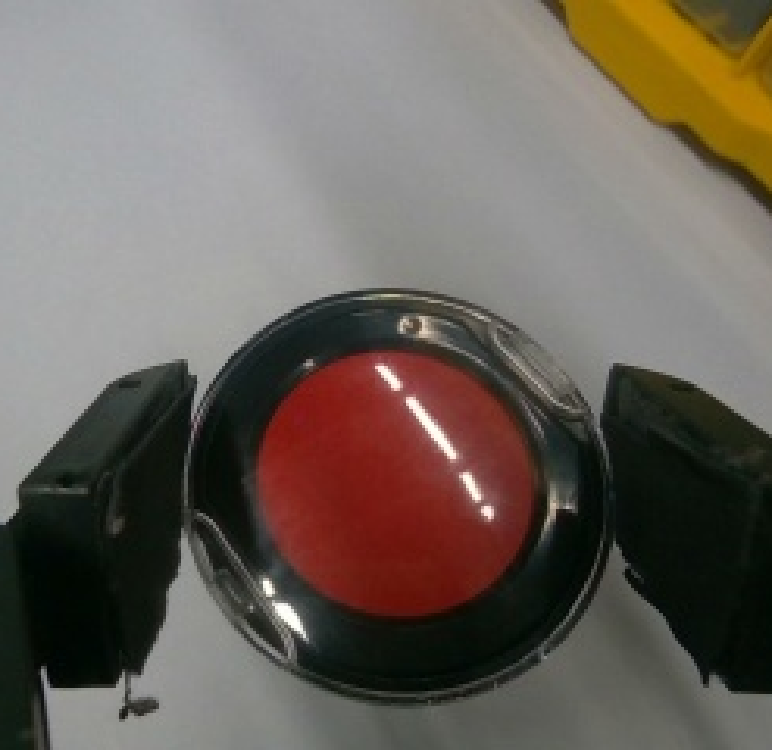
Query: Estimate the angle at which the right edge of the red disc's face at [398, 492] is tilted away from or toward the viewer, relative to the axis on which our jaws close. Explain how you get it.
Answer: Normal (right, down, forward): (0.05, -0.47, -0.88)
Line between the fingertips: (1.00, 0.01, 0.09)
Result: Toward by 2°.
